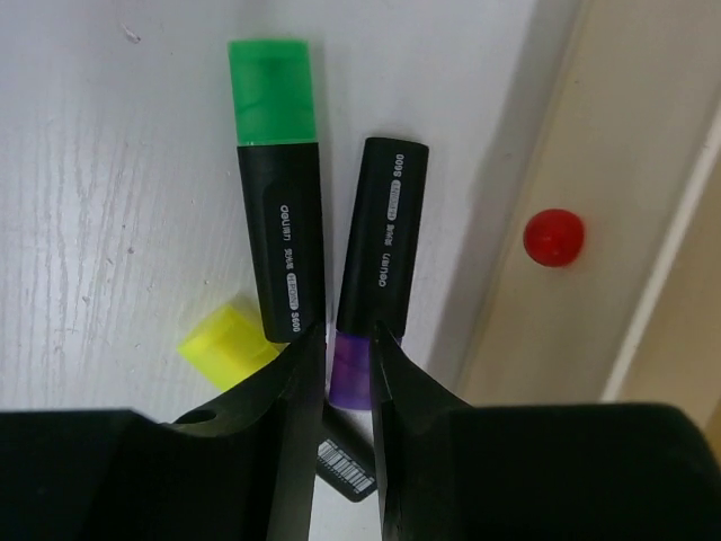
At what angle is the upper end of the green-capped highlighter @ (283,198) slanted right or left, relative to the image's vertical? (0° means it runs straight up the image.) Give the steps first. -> Ends: upper (269,40); lower (295,341)
Result: 5° left
